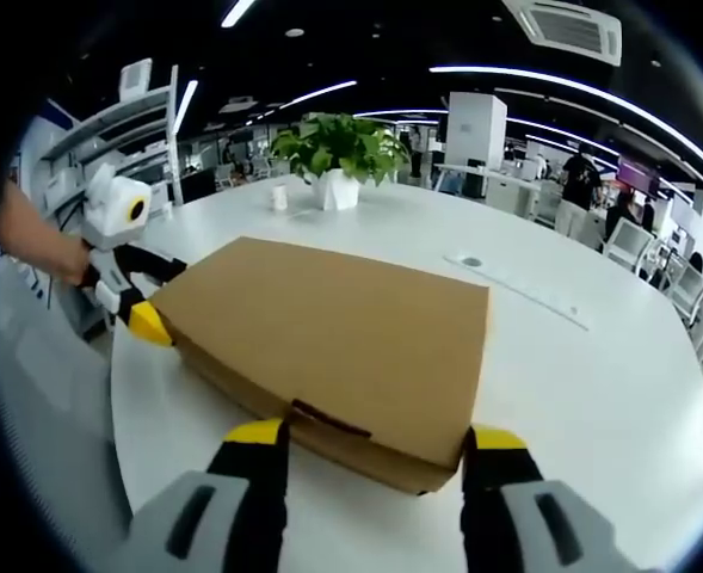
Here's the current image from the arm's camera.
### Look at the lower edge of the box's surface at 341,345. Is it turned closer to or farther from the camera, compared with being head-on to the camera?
Closer

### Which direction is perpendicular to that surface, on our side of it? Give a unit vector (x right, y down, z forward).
(-0.05, -0.83, -0.55)

